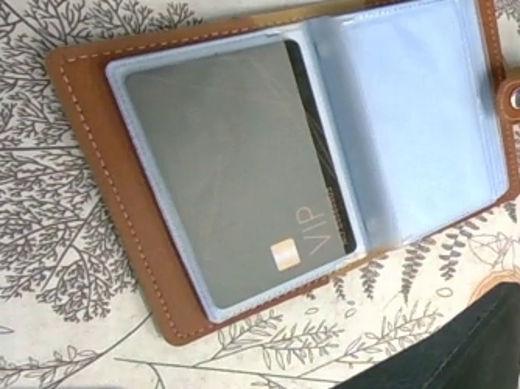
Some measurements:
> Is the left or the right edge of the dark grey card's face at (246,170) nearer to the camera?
left
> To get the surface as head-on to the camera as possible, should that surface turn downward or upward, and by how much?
turn it 12° up
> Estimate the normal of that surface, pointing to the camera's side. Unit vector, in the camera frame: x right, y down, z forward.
[0.31, 0.23, -0.92]
